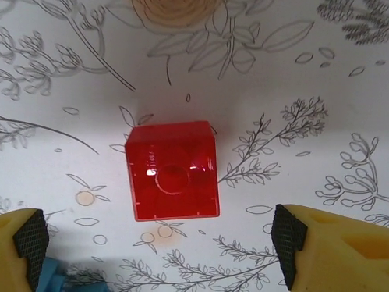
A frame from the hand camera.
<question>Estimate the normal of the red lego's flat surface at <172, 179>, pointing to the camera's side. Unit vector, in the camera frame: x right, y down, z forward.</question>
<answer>x=0.06, y=0.34, z=-0.94</answer>
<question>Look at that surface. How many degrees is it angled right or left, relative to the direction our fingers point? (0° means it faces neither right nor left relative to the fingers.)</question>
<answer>4 degrees left</answer>
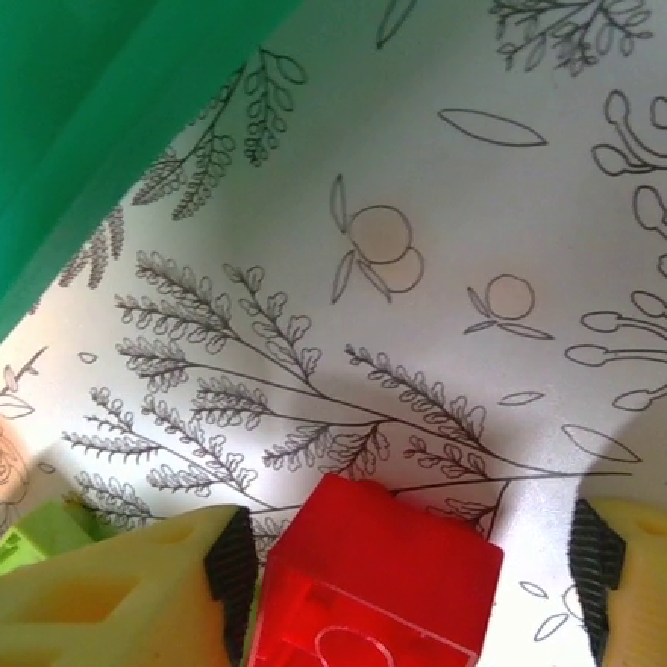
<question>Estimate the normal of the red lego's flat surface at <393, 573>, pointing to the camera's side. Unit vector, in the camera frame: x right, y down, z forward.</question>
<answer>x=0.11, y=-0.82, z=-0.56</answer>
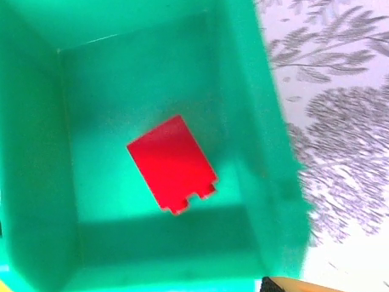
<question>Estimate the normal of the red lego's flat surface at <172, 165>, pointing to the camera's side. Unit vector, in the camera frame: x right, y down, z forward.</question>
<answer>x=-0.05, y=-0.12, z=-0.99</answer>
